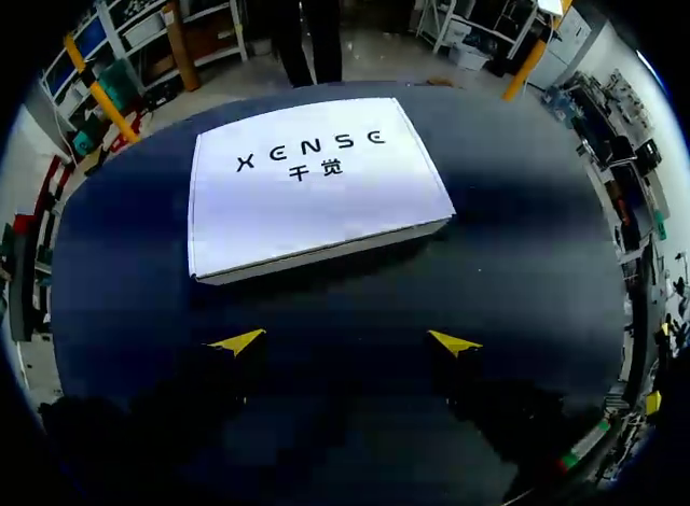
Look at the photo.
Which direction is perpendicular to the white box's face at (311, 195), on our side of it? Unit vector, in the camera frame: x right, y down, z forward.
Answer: x=0.06, y=-0.27, z=-0.96
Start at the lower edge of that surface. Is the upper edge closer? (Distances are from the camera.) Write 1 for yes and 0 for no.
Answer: 0
